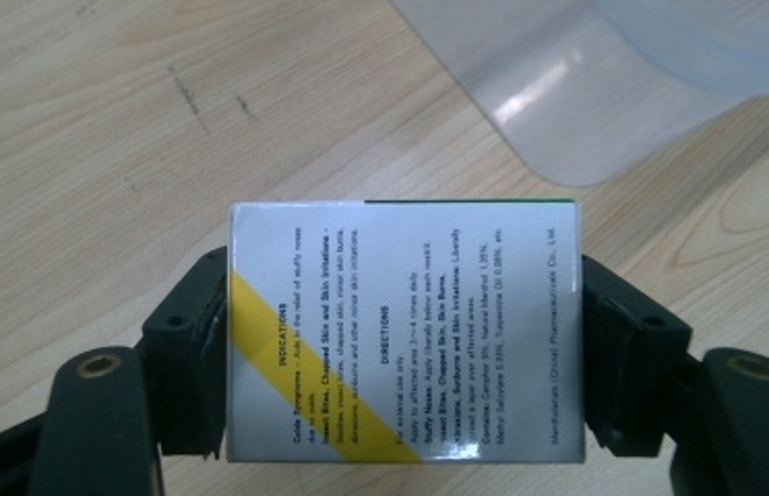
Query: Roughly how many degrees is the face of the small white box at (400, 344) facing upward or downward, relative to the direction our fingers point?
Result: 23 degrees up
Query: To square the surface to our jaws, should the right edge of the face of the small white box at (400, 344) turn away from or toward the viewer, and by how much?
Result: turn it 2 degrees away from the viewer
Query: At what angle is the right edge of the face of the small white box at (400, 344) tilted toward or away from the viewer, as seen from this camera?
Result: 5 degrees away
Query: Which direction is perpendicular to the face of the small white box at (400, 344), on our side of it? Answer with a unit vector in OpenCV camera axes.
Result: (0.06, -0.09, -0.99)
